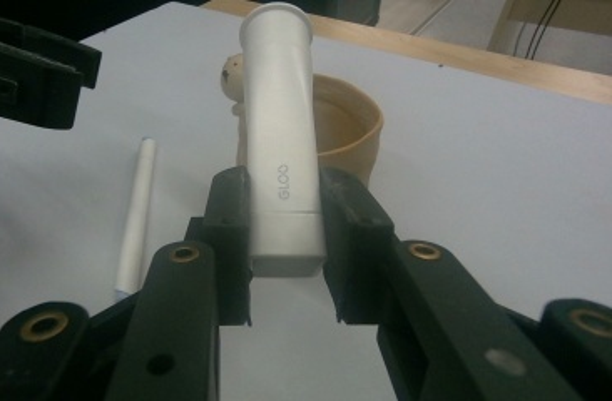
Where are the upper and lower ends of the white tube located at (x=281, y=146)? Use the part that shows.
(x=274, y=2) and (x=287, y=277)
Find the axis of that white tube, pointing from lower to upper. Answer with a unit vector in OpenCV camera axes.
(-0.07, -0.90, 0.42)
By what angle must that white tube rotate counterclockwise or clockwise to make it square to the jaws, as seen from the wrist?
turn it 1 deg clockwise
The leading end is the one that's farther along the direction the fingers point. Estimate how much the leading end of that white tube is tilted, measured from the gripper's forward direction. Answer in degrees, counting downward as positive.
-48
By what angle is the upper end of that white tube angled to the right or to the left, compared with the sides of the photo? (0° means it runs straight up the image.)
3 deg to the left
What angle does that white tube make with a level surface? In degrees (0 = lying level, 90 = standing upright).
18 deg
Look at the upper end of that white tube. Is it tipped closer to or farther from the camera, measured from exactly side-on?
farther from the camera
